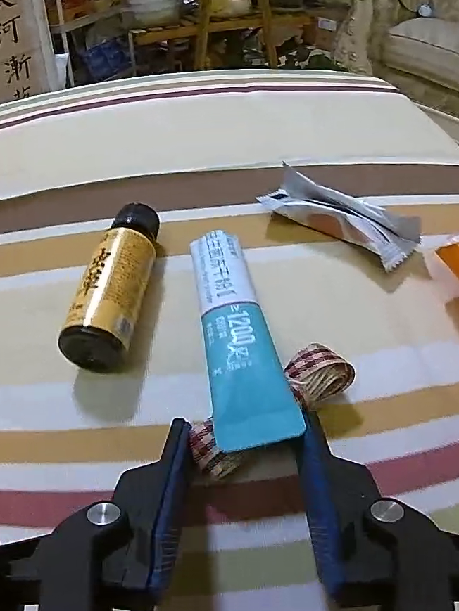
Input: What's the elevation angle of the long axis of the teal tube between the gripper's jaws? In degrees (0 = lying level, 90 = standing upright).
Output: 7°
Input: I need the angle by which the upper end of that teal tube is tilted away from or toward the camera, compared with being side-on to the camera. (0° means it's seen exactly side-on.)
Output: away by 46°
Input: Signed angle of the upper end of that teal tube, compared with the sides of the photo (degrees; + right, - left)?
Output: -12
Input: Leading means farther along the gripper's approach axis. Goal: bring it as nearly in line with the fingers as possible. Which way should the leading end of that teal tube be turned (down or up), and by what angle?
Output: turn it down by 30°
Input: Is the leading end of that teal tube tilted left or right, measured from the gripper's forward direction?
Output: left
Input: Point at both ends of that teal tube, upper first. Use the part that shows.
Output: (213, 231) and (261, 447)
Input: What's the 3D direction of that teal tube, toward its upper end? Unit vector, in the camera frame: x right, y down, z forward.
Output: [-0.15, -0.67, 0.73]
